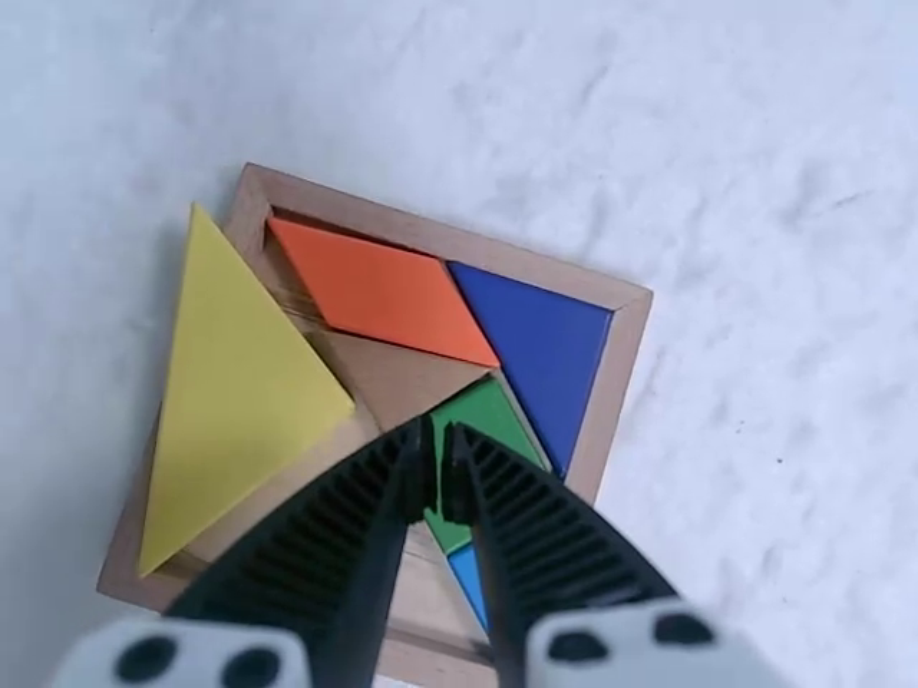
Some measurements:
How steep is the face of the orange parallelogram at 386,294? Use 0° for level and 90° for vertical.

1 deg

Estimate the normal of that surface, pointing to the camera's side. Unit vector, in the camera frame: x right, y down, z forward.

x=0.05, y=-0.03, z=-1.00

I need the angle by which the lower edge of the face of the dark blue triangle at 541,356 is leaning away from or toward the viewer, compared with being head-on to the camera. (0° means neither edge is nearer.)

1 deg toward the viewer

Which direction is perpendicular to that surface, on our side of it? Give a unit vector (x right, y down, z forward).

x=0.05, y=-0.04, z=-1.00

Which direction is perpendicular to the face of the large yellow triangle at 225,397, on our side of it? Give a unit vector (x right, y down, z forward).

x=0.12, y=-0.02, z=-0.99

